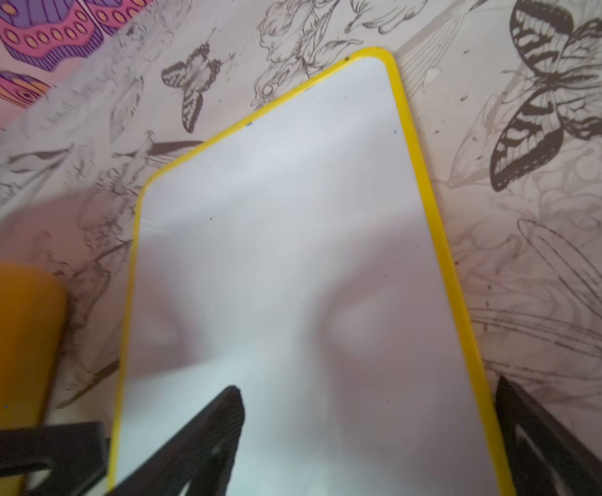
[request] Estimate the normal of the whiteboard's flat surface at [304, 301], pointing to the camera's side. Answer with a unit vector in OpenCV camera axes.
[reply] [-0.58, -0.24, -0.78]
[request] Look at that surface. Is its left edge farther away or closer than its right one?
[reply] Farther away.
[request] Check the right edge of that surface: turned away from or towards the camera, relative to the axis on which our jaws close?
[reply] Towards.
